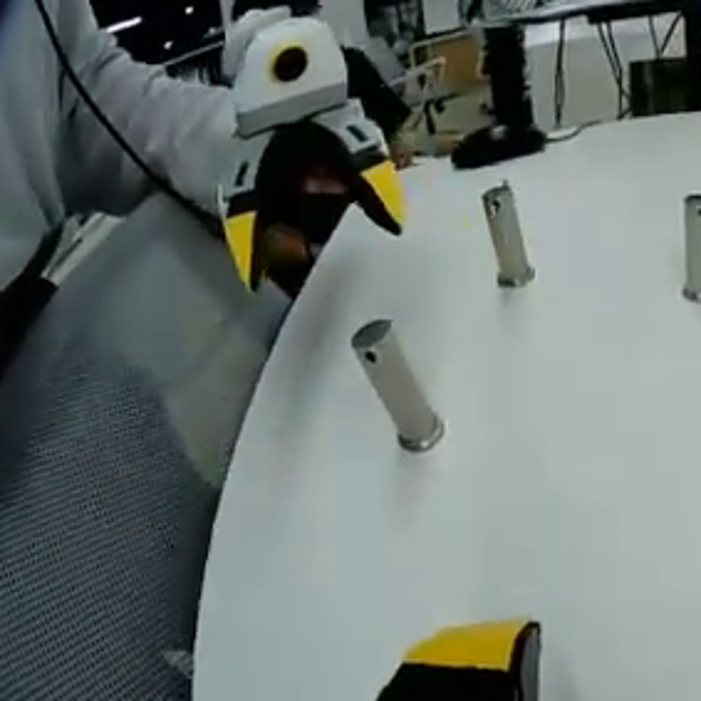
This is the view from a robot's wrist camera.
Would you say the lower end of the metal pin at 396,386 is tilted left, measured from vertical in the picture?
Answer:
nope
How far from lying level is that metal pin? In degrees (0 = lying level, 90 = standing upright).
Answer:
90 degrees
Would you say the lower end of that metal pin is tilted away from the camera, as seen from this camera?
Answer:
yep
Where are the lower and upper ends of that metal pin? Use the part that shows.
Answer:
429,448 and 366,323
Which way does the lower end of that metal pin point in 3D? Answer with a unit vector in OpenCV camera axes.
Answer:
(0.43, 0.76, 0.49)
